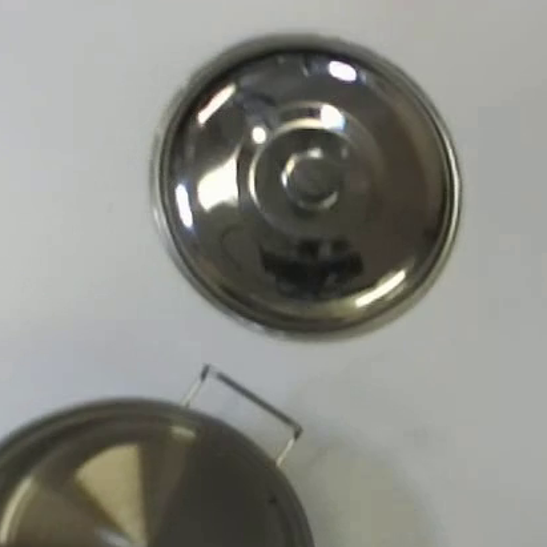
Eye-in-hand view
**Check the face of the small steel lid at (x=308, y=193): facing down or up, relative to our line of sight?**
up

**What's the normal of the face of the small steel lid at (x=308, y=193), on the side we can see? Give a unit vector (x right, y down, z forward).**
[-0.03, -0.12, -0.99]

